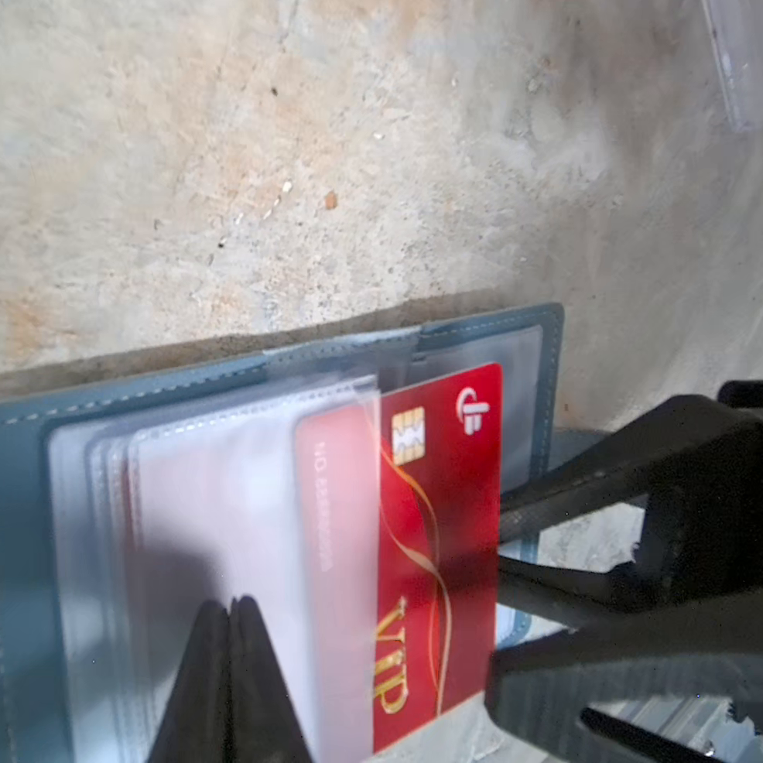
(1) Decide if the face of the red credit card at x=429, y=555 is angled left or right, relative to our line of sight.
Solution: right
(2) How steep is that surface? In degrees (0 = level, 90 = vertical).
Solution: 6 degrees
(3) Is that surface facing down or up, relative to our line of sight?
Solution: down
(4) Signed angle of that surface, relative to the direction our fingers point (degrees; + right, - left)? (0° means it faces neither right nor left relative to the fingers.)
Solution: 23
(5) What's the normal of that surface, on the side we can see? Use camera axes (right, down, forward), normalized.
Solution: [0.64, 0.25, -0.73]
